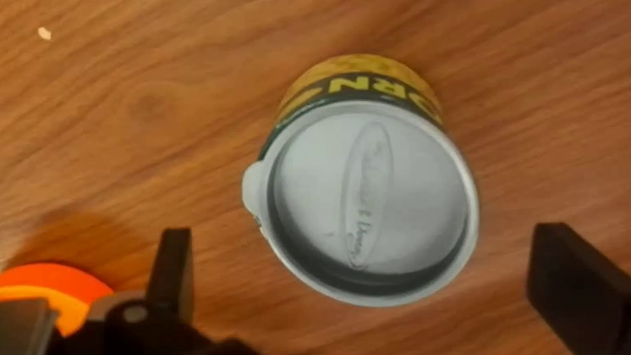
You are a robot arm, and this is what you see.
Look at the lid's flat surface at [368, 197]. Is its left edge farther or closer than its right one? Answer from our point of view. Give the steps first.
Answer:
Normal (right, down, forward): [-0.22, 0.42, -0.88]
Result: Farther.
